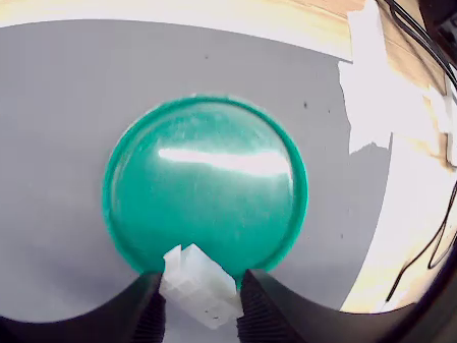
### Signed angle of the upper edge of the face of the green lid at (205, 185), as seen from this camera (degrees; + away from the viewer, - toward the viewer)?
-7

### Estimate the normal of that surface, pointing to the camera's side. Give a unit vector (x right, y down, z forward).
(0.08, 0.07, -0.99)

